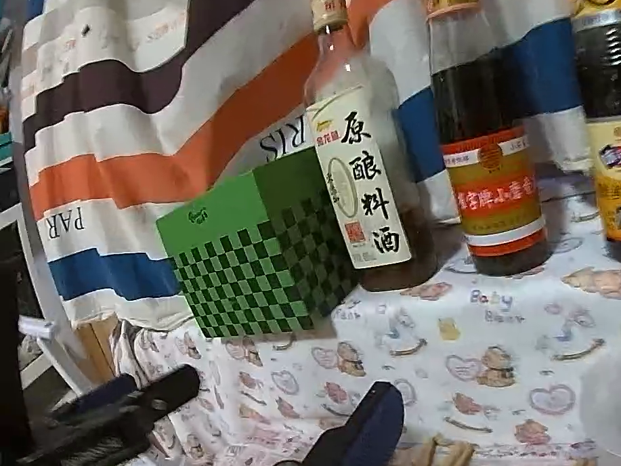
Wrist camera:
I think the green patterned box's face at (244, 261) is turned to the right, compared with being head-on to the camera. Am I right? no
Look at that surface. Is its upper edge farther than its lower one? no
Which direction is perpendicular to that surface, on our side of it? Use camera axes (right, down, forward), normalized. [-0.57, 0.37, -0.74]
